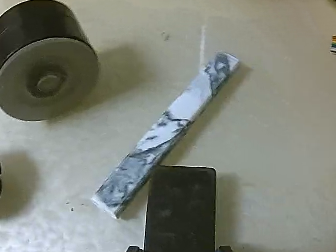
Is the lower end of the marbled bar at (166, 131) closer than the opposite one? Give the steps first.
Ends: lower (103, 210); upper (231, 53)
Axis, upper to lower (right, down, forward): (-0.58, 0.70, -0.41)
Result: Yes
